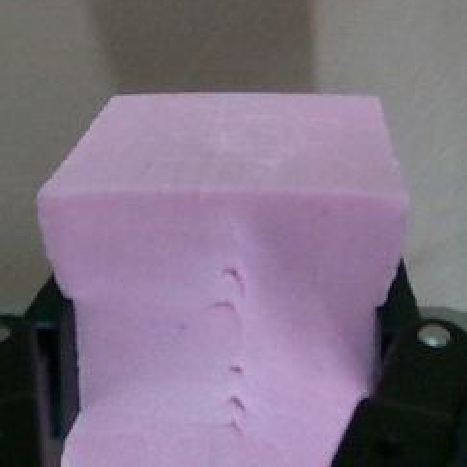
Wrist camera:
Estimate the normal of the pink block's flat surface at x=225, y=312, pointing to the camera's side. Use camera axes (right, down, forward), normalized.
(-0.07, 0.50, -0.86)
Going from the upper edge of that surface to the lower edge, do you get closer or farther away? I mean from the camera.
Farther away.
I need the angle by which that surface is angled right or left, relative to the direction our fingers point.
Left by 1 deg.
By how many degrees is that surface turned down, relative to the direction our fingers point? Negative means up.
9
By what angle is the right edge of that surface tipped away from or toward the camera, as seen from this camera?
Toward by 6 deg.
